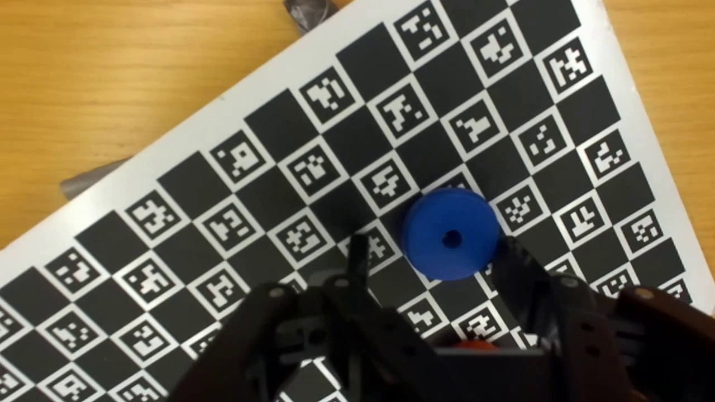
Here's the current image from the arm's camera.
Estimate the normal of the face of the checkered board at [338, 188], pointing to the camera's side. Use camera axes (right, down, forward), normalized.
(0.08, 0.30, -0.95)
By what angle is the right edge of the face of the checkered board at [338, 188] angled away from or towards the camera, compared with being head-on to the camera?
2° away from the camera
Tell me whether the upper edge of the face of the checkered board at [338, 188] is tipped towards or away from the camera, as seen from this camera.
towards the camera
